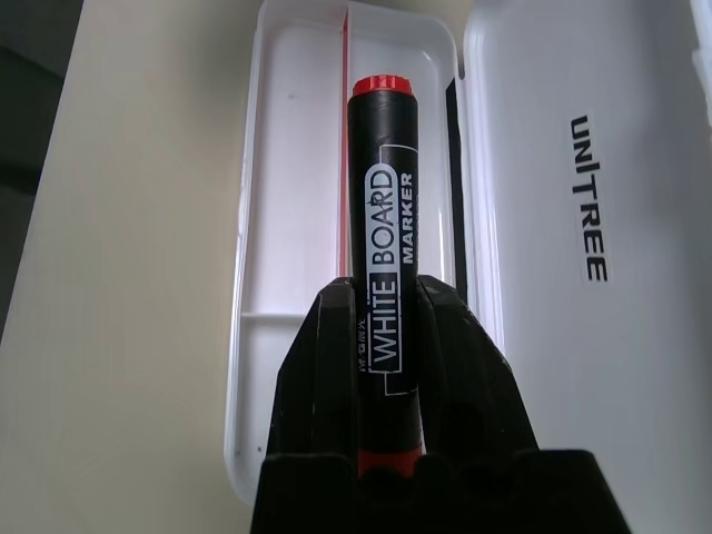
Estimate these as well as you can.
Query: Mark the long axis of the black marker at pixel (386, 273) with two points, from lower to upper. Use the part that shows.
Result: (392, 475) and (380, 75)
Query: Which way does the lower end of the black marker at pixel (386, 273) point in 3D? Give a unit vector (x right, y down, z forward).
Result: x=0.03, y=1.00, z=-0.05
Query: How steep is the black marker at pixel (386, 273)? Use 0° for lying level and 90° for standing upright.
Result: 9°.
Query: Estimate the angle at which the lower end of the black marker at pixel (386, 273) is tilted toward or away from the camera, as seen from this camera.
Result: 2° toward.
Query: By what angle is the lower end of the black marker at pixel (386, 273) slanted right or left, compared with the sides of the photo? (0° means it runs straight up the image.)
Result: 2° right.
